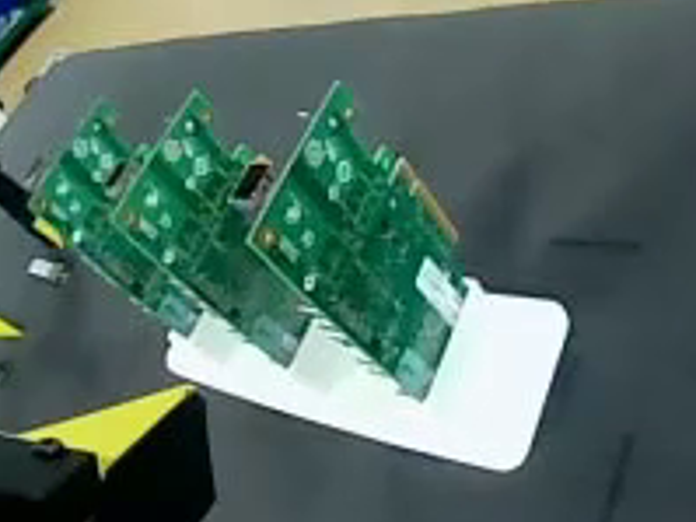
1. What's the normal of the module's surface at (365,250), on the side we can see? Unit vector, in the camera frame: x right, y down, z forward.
(0.73, 0.15, -0.67)
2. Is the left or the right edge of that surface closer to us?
Left
